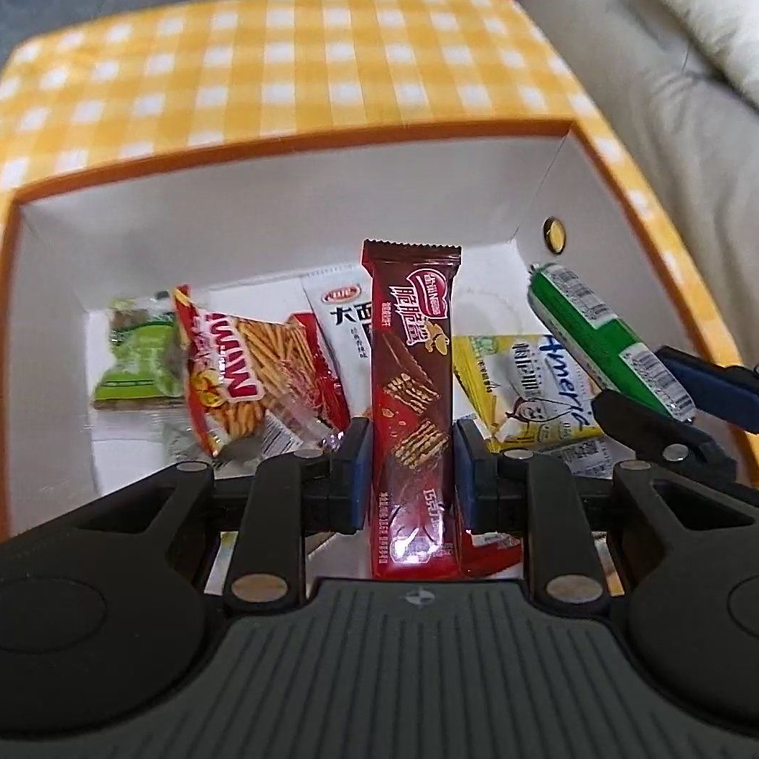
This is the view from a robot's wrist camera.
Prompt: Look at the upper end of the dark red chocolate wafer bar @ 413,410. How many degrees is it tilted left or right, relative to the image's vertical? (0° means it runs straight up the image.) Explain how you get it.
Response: Ends: upper 410,239; lower 416,579
Result: Left by 1 deg

